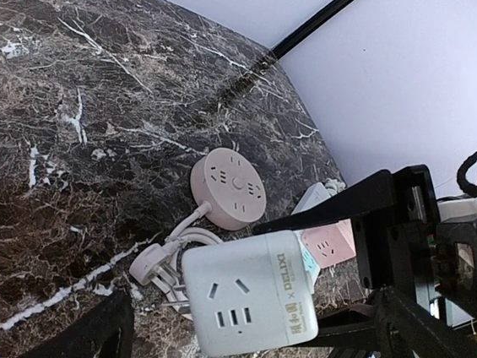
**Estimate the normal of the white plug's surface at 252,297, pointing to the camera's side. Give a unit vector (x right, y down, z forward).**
[-0.10, -0.24, -0.97]

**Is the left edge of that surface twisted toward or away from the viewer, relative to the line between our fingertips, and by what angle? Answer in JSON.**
{"direction": "away", "degrees": 2}

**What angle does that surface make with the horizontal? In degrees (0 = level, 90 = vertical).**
53°

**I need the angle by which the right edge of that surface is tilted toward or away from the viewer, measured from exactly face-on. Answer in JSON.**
{"direction": "toward", "degrees": 3}

